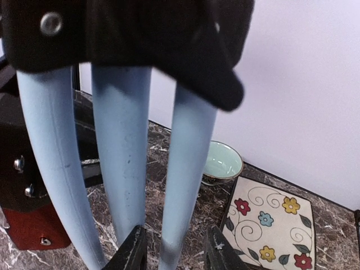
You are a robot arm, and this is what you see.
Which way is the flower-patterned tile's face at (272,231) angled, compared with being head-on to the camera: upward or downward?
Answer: upward
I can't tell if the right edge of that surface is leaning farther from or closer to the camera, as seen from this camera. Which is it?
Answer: farther from the camera
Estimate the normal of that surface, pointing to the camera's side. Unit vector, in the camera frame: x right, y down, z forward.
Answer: [0.14, -0.82, -0.55]
